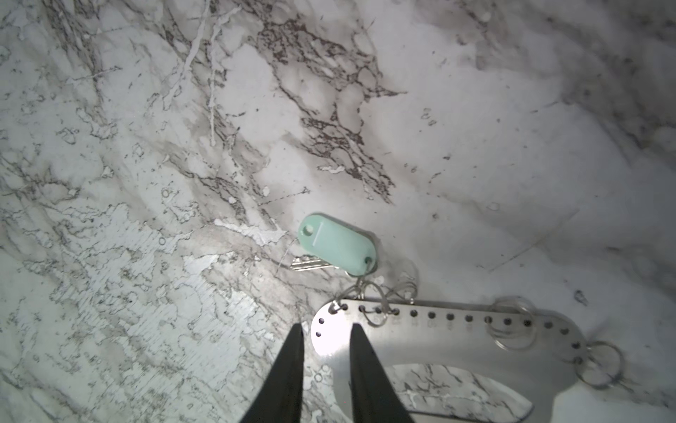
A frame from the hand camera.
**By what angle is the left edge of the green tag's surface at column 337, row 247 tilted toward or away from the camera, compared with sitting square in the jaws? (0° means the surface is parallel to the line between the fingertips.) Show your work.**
Normal (right, down, forward): x=-0.12, y=0.04, z=-0.99
Line between the fingertips: x=1.00, y=0.00, z=0.05
Result: 10° away from the camera

